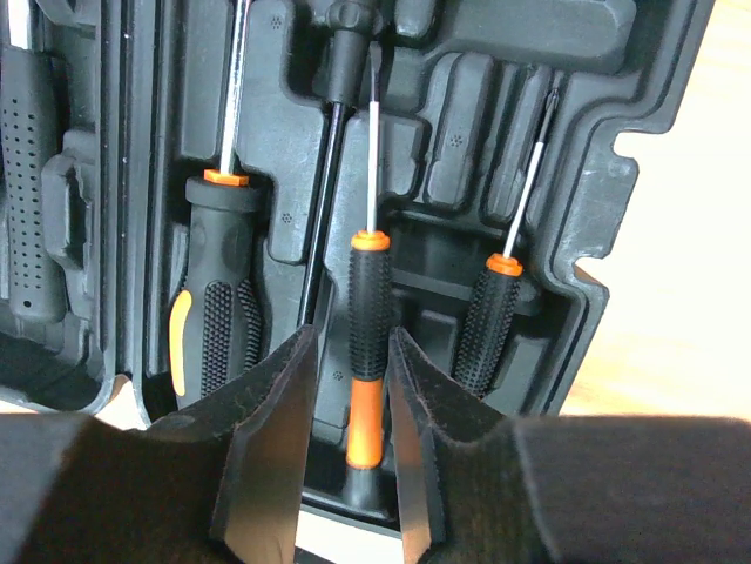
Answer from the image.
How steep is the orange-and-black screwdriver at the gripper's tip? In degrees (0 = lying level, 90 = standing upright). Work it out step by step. Ends: lower (365,508); upper (376,44)
Axis, upper to lower (right, down, forward): (-0.03, 0.98, 0.21)
Up: (-0.24, 0.25, -0.94)
Result: 3°
